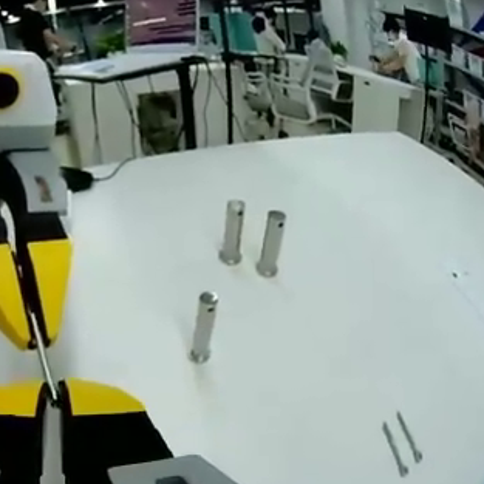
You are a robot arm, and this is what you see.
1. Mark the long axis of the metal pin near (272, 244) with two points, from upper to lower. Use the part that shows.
(277, 211) and (265, 277)
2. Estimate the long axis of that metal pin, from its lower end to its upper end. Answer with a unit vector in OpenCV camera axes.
[0.11, -0.83, -0.54]
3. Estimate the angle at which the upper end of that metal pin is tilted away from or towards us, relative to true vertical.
0°
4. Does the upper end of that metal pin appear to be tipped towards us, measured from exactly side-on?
yes
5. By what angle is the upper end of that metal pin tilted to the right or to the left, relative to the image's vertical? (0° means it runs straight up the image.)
right by 10°
